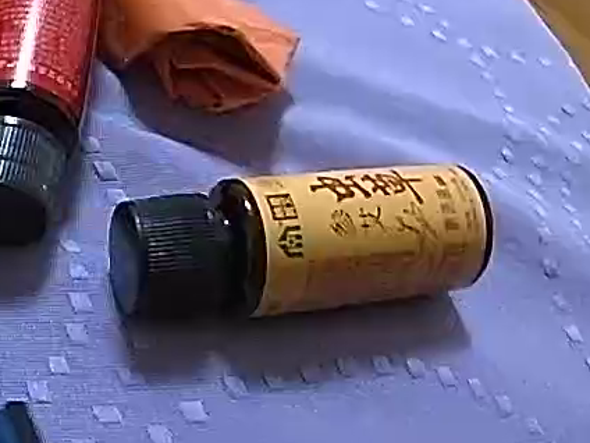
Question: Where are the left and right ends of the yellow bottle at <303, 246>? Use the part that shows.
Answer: <109, 267> and <494, 222>

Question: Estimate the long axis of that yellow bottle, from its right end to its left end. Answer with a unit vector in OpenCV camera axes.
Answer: x=-0.92, y=0.09, z=-0.38

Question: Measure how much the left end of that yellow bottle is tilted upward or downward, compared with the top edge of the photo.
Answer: Down by 7°.

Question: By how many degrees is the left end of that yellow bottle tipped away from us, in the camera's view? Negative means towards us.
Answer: -24

